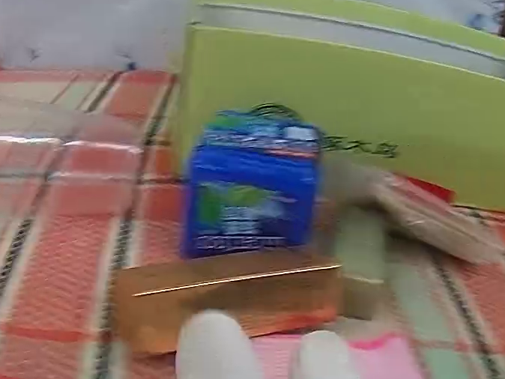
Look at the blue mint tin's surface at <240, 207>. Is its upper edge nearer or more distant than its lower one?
Nearer
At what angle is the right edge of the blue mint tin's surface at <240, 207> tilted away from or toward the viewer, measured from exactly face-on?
Toward by 10 degrees
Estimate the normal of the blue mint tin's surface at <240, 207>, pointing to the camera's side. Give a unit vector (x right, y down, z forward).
[-0.14, 0.44, -0.89]
